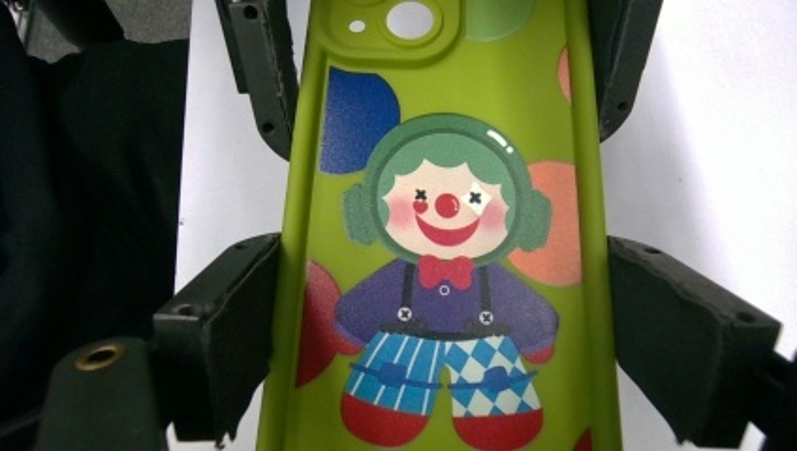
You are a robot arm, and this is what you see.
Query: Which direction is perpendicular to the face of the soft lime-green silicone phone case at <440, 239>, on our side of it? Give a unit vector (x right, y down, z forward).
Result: x=-0.02, y=-0.24, z=-0.97
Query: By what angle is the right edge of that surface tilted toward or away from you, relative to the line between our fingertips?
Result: Toward me by 1 degree.
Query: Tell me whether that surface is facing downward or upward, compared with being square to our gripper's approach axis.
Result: Upward.
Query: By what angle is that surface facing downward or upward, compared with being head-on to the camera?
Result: Upward by 12 degrees.
